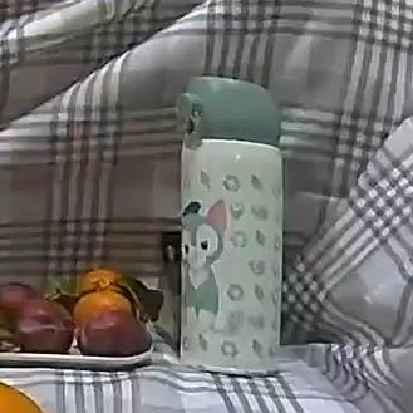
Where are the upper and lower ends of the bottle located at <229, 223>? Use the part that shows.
<224, 77> and <227, 371>
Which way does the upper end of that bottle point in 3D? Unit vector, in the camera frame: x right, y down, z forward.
(0.03, -1.00, 0.05)
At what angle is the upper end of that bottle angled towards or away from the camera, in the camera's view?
Away by 2 degrees.
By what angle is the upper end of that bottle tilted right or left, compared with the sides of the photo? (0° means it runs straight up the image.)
Left by 1 degree.
